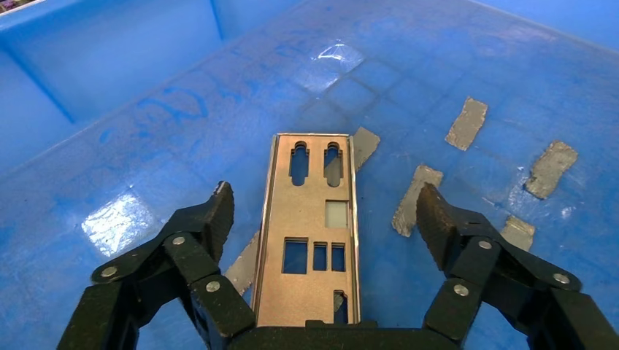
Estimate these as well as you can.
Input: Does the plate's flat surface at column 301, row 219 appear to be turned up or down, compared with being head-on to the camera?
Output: Up
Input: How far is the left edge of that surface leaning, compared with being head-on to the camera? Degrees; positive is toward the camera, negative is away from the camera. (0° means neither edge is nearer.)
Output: -3
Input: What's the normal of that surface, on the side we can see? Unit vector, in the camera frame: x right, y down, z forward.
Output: (-0.02, -0.55, -0.83)
